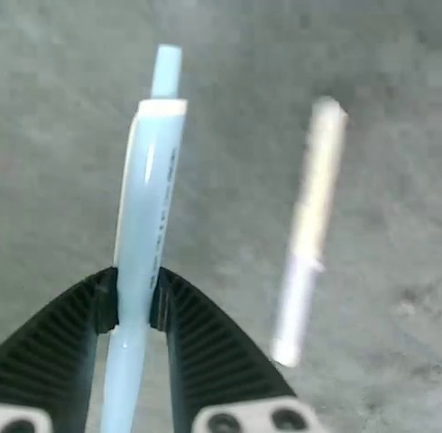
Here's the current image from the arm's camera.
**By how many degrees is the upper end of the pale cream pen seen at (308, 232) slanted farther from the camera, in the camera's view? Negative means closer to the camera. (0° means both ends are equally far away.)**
-23

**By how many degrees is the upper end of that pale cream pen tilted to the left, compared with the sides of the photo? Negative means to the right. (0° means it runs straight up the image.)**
-12

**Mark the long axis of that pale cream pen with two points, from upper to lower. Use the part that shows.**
(336, 97) and (281, 364)

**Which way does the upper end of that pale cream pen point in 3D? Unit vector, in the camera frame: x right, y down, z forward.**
x=0.11, y=-0.93, z=-0.36

